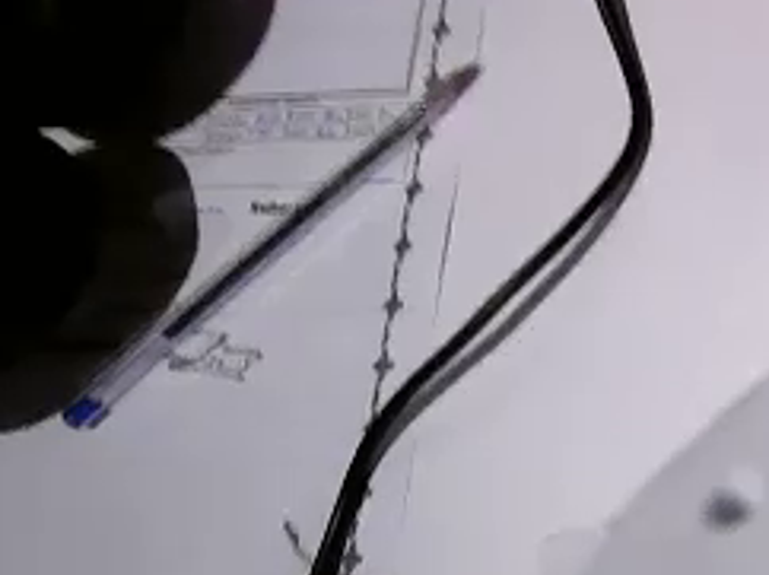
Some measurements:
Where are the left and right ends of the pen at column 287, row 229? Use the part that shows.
column 68, row 423 and column 476, row 66
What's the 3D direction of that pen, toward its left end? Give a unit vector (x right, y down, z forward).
x=-0.67, y=0.67, z=0.33
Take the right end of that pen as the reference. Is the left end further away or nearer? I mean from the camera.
further away
